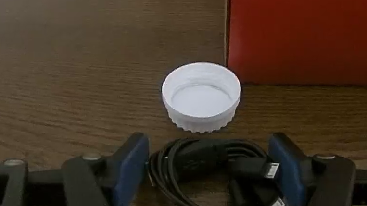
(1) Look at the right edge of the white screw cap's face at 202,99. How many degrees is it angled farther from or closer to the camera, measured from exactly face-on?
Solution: Closer to the camera by 2 deg
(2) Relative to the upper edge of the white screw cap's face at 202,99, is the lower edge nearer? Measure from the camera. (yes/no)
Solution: Yes
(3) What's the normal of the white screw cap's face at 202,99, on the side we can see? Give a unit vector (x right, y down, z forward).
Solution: x=-0.06, y=-0.64, z=-0.77
